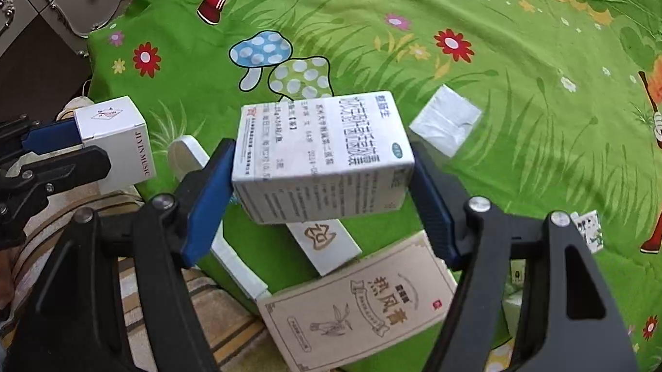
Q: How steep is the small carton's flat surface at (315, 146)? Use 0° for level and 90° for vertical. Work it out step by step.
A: Normal (right, down, forward): x=-0.04, y=-0.50, z=-0.86
Up: x=-0.07, y=-0.20, z=-0.98
Result: 18°
